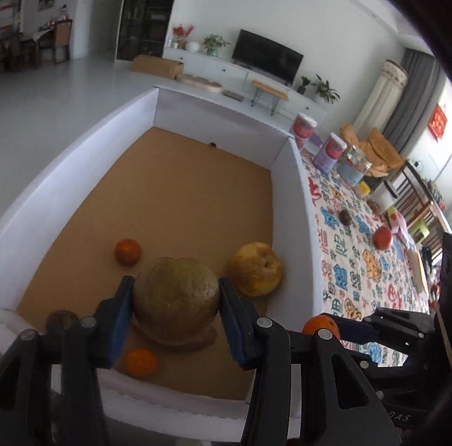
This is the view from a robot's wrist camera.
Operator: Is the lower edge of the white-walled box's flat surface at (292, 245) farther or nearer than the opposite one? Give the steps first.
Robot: Normal (right, down, forward): x=-0.92, y=-0.34, z=-0.17
Result: Nearer
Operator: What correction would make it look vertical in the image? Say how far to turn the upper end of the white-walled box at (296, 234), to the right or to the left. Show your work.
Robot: Ends: upper (281, 138); lower (295, 330)
Result: Turn it to the right by 4°
